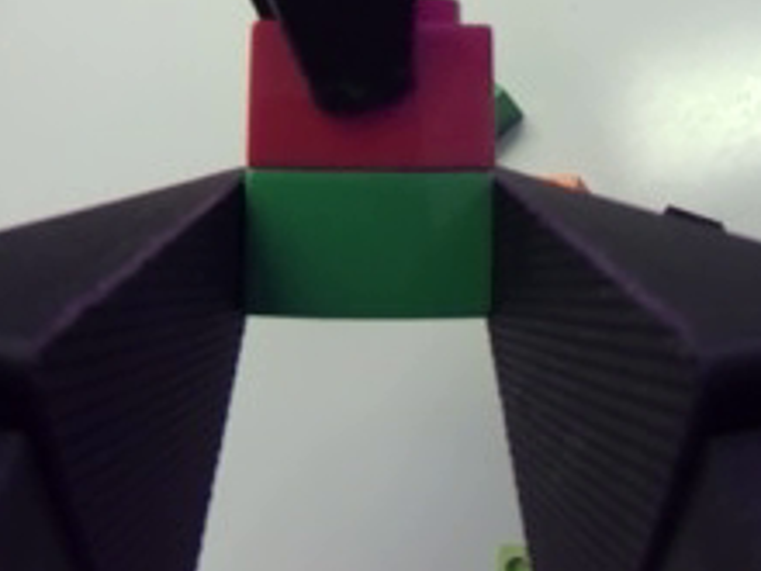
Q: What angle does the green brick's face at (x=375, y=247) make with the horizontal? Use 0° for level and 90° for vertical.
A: 41 deg
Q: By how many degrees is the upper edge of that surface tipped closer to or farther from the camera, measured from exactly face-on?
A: 1 deg closer
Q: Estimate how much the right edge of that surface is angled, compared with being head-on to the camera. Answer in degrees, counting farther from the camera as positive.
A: 1
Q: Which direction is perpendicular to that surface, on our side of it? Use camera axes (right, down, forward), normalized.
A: [0.02, 0.07, -1.00]
